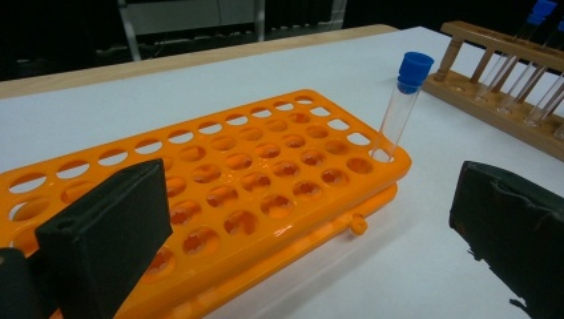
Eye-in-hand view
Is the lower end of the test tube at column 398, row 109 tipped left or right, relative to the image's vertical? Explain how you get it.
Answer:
Ends: lower column 378, row 160; upper column 421, row 53
Result: Left
